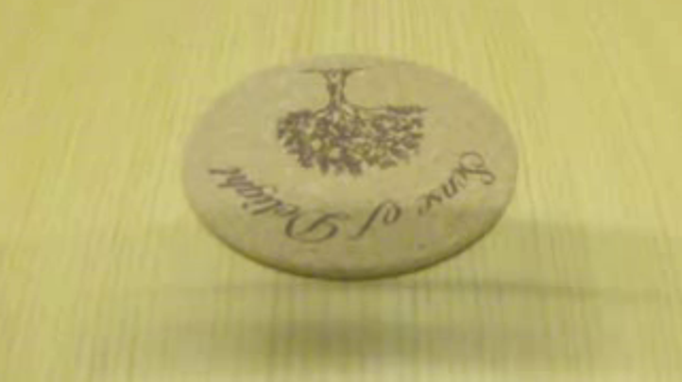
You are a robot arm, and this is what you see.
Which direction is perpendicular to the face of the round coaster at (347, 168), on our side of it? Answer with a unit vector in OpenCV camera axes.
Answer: [-0.02, -0.63, -0.78]
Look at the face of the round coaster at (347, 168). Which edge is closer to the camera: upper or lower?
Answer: the lower edge
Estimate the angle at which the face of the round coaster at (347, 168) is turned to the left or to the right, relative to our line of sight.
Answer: to the left by 1°
